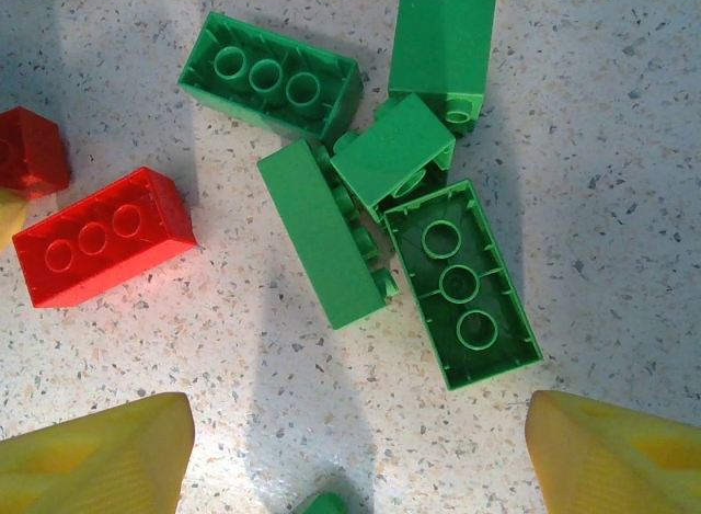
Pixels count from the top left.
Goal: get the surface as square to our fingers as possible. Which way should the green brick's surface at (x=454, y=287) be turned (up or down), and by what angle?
Turn it down by 37°
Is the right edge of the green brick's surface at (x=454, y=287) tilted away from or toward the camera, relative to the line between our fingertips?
Toward
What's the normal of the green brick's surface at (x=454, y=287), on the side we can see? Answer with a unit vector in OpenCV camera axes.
(-0.18, -0.18, -0.97)
